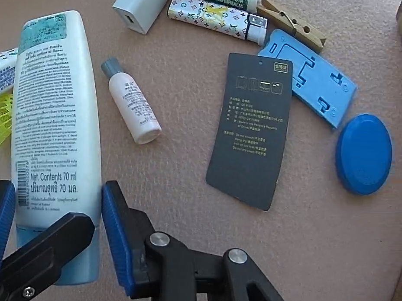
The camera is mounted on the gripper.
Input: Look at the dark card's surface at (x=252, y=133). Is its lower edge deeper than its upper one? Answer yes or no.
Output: no
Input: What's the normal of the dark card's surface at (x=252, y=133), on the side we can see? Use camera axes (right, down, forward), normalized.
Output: [-0.19, -0.15, -0.97]
